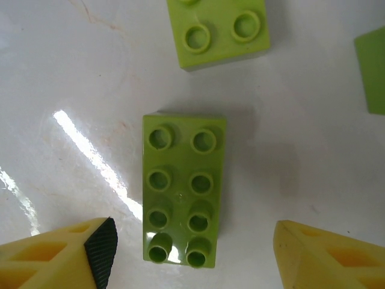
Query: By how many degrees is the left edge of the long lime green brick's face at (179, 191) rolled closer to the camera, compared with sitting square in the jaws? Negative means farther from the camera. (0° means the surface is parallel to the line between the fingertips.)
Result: -6
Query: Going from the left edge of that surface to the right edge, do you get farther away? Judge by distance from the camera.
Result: nope
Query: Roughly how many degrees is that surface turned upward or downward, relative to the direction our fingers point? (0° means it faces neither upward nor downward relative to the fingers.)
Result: upward by 14°
